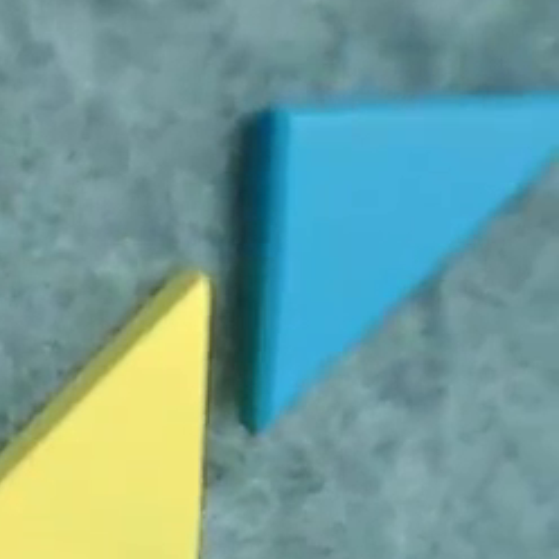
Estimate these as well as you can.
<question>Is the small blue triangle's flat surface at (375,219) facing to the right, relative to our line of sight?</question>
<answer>Yes</answer>
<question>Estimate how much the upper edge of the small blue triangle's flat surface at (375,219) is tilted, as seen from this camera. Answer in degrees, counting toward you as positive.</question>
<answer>7</answer>
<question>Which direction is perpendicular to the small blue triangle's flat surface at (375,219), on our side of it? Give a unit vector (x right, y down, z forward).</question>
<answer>x=0.34, y=0.16, z=-0.93</answer>
